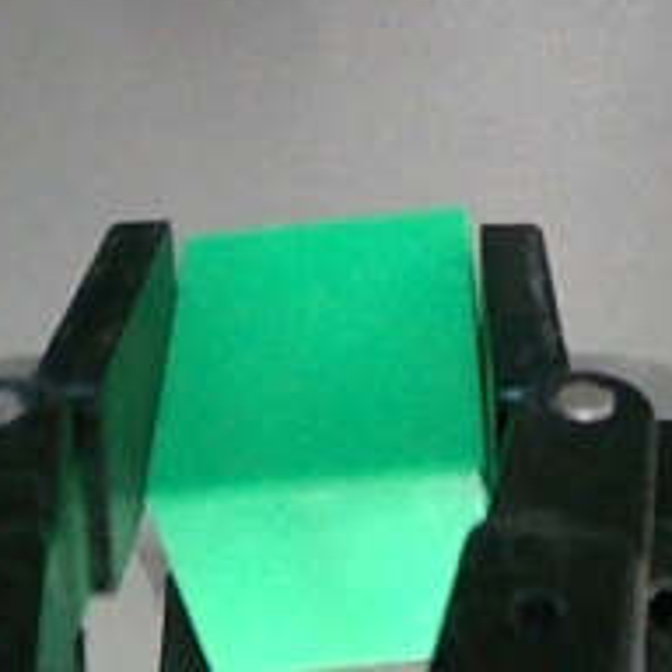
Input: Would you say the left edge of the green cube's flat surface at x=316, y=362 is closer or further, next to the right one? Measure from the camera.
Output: Further
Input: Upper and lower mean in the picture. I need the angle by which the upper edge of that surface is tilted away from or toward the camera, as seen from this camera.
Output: 36 degrees away from the camera
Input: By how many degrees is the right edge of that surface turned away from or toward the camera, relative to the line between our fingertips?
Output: 5 degrees toward the camera
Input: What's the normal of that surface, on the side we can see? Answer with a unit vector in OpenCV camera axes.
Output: (-0.15, -0.59, -0.79)
